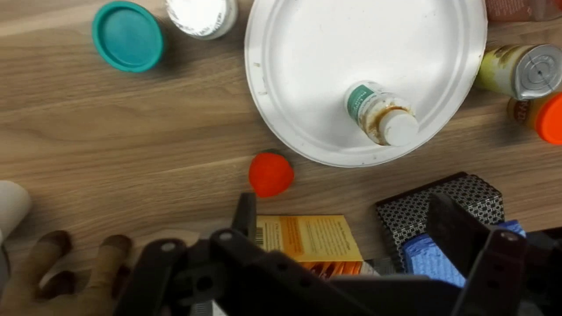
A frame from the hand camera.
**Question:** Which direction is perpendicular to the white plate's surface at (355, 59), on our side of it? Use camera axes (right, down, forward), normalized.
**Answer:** (0.03, 0.38, -0.92)

